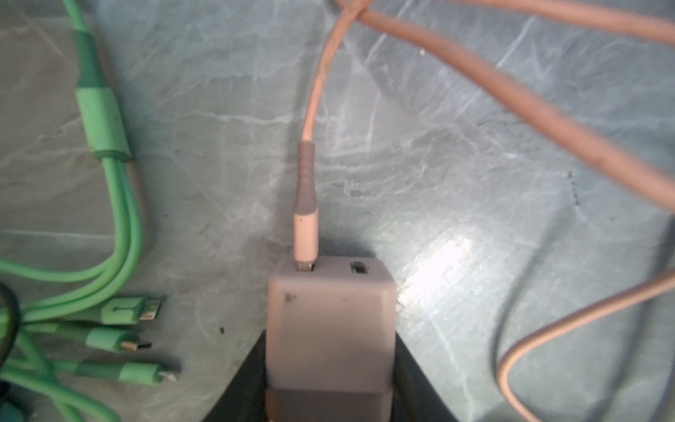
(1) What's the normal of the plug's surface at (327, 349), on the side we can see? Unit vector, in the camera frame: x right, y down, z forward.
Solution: [0.01, 0.06, -1.00]
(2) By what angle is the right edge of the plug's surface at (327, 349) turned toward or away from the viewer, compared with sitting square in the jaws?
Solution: 2° toward.
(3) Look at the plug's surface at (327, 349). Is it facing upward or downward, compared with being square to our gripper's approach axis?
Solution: Up.
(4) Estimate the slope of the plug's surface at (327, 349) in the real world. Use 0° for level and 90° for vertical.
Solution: 4°.
